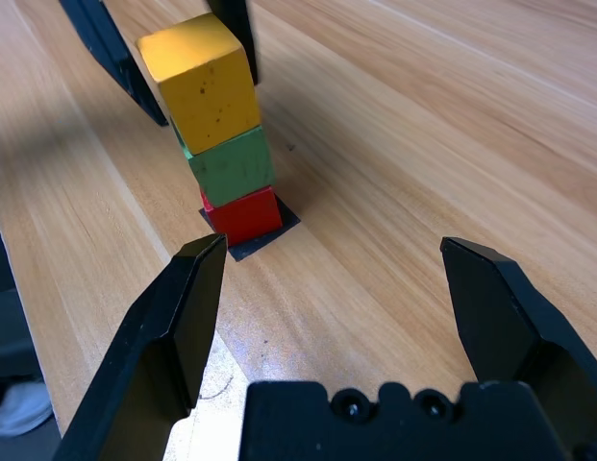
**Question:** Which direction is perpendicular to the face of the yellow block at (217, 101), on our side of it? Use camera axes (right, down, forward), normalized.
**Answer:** [0.42, 0.67, -0.62]

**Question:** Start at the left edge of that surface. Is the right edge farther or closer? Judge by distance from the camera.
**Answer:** Farther.

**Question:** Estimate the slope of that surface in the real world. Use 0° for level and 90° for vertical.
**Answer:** 85°.

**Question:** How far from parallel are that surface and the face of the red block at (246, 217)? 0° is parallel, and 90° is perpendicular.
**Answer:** 5°.

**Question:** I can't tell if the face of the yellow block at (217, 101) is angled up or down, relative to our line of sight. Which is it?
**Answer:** Down.

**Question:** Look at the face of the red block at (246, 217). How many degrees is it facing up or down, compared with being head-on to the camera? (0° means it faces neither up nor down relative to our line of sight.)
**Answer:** 47° down.

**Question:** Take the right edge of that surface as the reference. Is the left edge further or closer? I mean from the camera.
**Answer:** Closer.

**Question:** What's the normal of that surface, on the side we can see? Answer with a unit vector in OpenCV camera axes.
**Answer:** [0.36, 0.73, -0.59]

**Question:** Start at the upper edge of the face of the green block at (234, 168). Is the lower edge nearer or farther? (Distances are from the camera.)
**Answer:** Farther.

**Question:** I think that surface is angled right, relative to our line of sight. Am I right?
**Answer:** Yes.

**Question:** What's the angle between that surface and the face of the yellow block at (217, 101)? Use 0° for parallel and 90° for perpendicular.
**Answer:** 2°.

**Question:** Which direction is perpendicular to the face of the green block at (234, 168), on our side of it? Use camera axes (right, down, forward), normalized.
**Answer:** [0.39, 0.69, -0.61]

